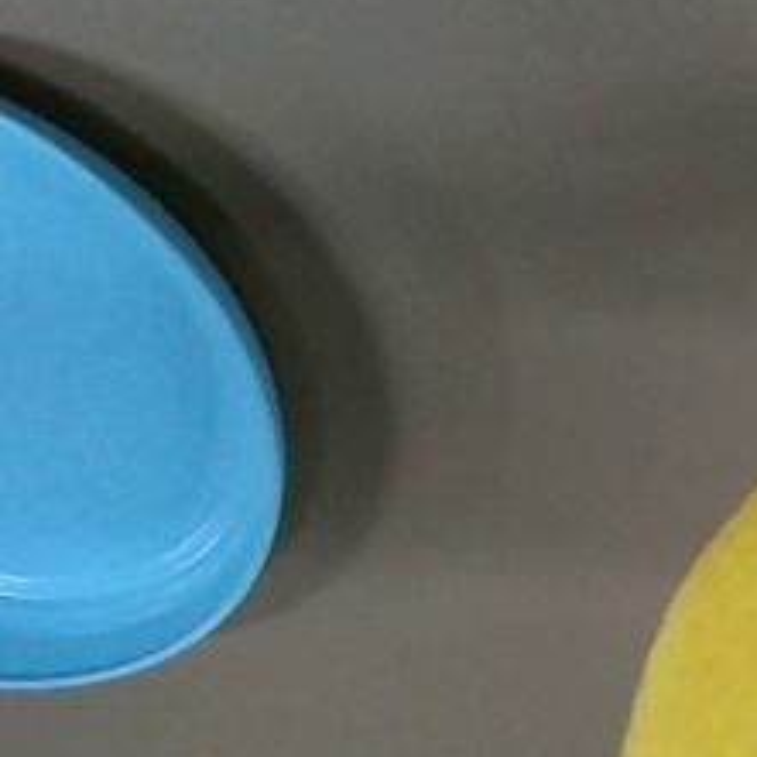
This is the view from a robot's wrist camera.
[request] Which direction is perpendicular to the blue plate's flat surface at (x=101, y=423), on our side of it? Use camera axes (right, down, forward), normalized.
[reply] (-0.48, 0.47, -0.74)
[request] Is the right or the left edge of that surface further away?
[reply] Left
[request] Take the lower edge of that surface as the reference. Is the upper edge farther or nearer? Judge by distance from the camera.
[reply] Nearer
